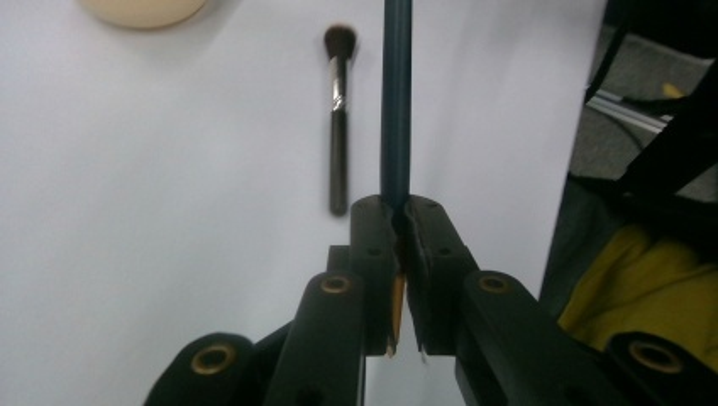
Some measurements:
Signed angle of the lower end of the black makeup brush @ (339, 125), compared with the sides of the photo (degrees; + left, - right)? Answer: 1
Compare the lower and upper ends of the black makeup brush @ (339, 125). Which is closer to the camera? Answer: lower
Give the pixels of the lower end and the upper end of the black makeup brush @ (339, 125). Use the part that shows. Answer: (337, 215) and (340, 25)
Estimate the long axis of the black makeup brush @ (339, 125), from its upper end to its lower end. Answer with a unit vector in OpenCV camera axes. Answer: x=0.01, y=0.93, z=-0.37
